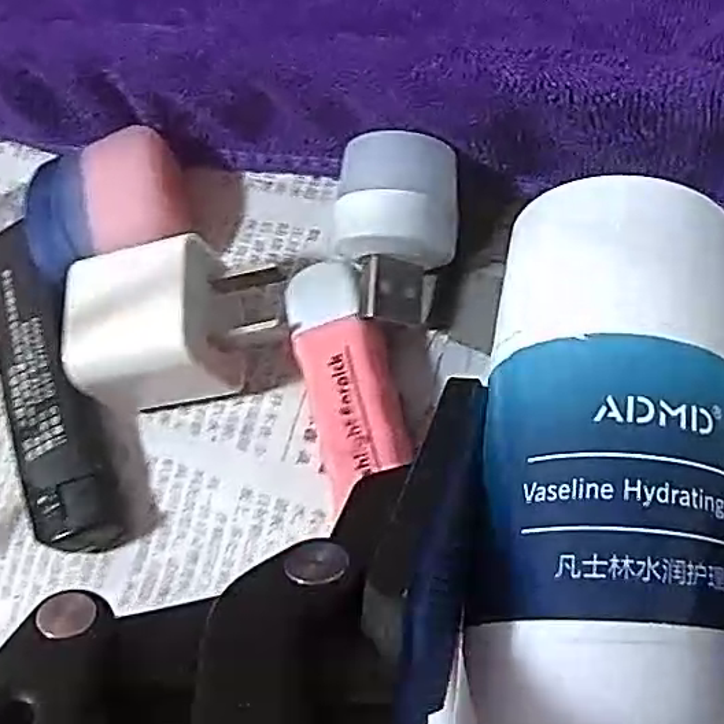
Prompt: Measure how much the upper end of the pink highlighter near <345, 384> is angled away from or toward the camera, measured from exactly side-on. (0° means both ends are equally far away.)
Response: Away from the camera by 24 degrees

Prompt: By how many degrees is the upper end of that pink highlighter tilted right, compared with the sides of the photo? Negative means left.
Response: -17

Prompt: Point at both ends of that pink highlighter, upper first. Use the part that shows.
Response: <311, 265> and <383, 500>

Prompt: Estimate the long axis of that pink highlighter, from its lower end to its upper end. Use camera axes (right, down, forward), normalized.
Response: (-0.27, -0.87, 0.42)

